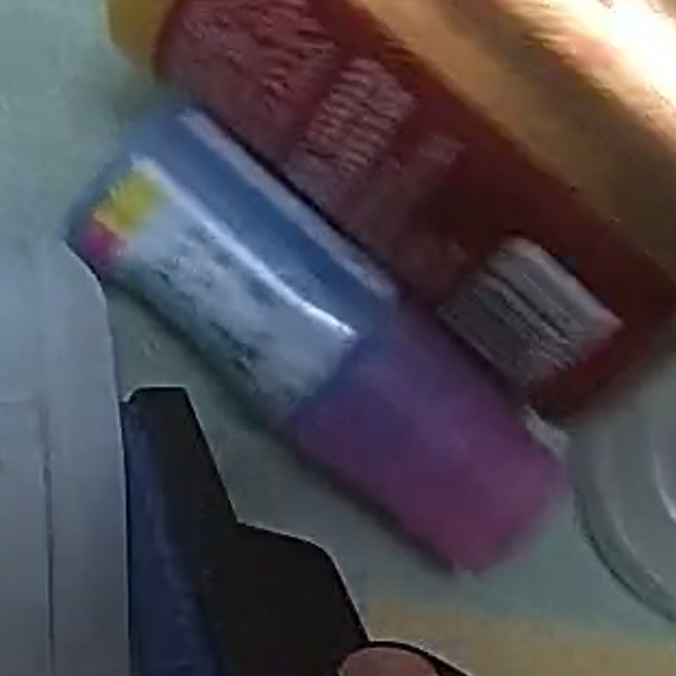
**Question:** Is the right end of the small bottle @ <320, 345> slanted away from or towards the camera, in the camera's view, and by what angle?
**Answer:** away from the camera by 9 deg

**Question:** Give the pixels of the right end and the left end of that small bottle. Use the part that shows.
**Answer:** <525, 539> and <112, 152>

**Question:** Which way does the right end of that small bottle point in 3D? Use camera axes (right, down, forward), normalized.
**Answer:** x=0.73, y=0.67, z=0.15

